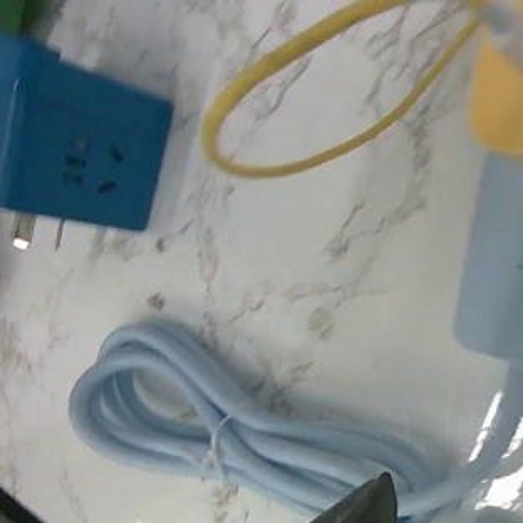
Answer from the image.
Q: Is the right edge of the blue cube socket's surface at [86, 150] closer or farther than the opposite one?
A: Farther.
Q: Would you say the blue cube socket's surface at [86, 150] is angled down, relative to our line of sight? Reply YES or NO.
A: YES
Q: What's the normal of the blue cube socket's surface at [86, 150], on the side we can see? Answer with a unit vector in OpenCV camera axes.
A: [0.67, 0.29, -0.69]
